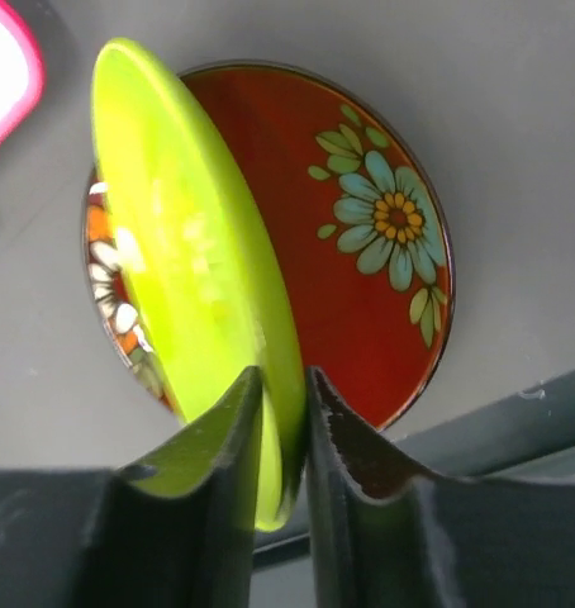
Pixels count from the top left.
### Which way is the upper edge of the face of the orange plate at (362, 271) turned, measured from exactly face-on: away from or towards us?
Towards us

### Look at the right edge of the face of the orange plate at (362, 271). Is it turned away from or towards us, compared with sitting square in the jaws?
Towards us

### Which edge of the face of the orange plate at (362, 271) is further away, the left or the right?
The left edge

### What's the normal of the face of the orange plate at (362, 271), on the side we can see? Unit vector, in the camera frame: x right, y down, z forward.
x=-0.40, y=0.34, z=-0.85

